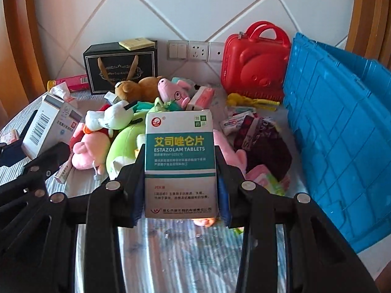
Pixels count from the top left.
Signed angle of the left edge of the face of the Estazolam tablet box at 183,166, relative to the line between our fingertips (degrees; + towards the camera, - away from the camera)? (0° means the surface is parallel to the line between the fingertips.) -2
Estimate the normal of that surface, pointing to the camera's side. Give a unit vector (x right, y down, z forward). (0.06, -0.16, -0.99)
